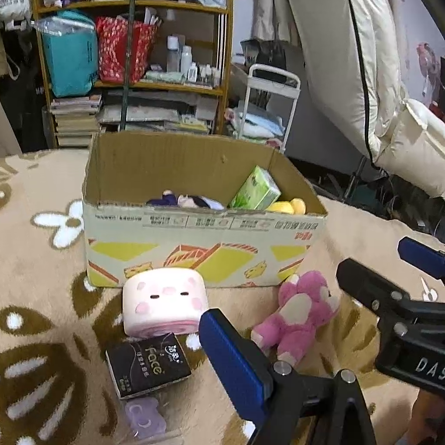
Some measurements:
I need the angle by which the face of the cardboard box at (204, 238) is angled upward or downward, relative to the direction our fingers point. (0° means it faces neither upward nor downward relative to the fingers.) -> down by 30°
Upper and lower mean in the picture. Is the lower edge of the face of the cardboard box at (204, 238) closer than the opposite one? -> no
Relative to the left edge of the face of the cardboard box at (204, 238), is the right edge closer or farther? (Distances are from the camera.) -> farther
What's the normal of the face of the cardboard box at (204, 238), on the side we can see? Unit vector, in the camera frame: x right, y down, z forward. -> (0.27, 0.68, -0.68)
